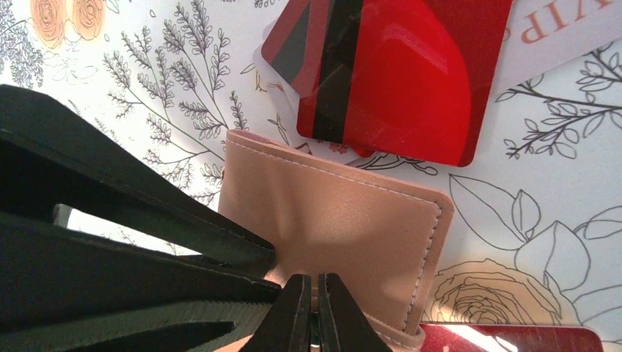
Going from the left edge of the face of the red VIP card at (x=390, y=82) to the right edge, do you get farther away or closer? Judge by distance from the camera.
Closer.
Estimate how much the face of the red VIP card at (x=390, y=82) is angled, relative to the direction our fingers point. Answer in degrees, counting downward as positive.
-18
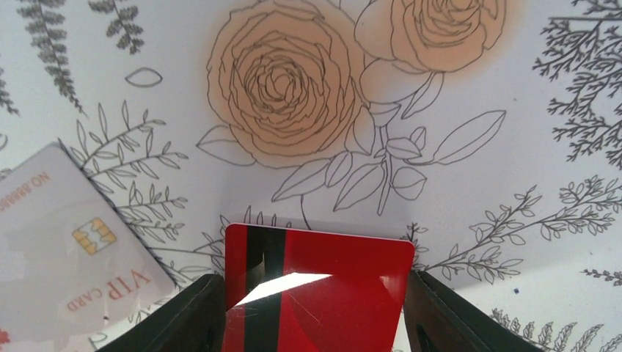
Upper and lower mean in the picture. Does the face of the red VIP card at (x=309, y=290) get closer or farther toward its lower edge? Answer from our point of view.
Farther.
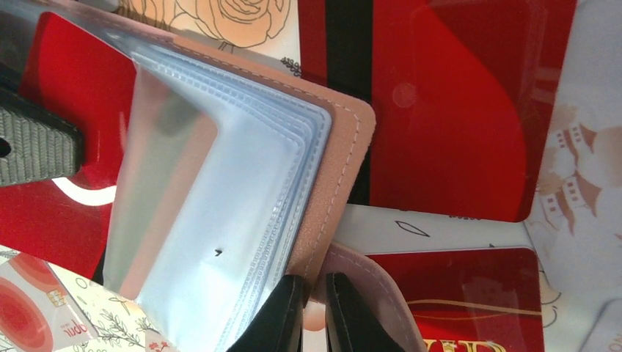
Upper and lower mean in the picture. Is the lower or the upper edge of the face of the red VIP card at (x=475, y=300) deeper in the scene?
Lower.
